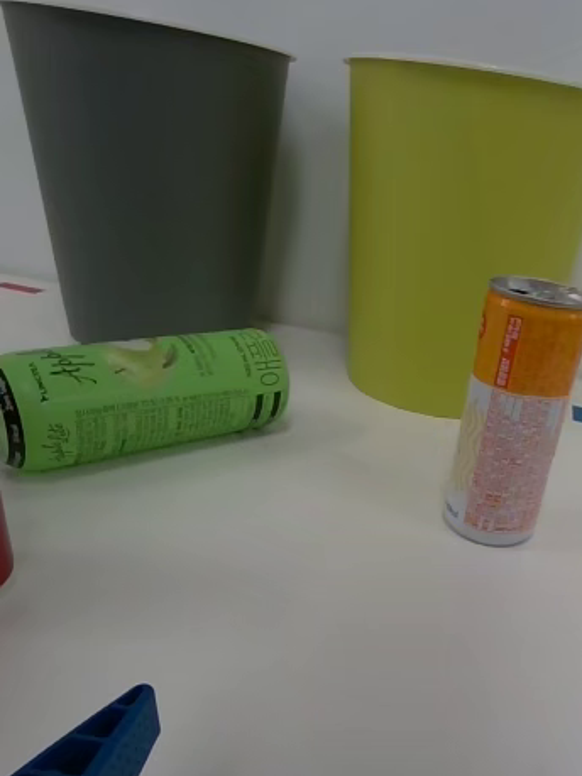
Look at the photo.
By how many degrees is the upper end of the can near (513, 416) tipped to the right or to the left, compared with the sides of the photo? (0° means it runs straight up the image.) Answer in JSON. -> {"direction": "right", "degrees": 13}
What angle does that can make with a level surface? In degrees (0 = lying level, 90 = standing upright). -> 89°
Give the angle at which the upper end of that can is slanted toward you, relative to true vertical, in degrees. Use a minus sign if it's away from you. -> 1
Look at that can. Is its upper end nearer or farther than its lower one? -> Nearer
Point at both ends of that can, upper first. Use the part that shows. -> (544, 281) and (482, 543)
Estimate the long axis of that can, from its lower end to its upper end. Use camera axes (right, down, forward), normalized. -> [0.06, -0.93, -0.37]
